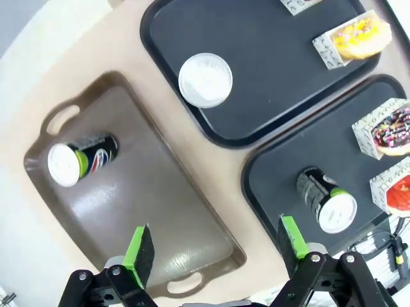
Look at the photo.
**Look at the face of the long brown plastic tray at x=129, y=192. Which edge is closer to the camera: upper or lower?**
Upper

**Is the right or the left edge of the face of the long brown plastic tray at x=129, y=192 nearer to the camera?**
Right

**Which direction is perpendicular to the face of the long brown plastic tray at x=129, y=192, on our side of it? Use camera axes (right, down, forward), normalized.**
(-0.07, 0.24, -0.97)

